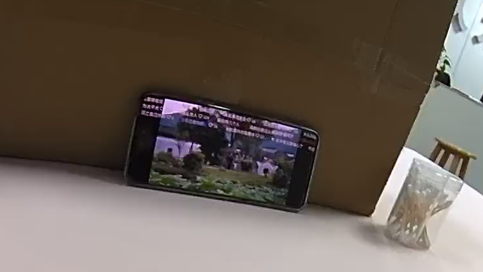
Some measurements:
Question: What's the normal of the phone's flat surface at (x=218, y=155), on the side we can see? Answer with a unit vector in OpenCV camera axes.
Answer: [0.34, 0.00, -0.94]

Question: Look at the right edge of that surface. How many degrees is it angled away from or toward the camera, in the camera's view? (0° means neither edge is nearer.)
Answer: Away from the camera by 17°.

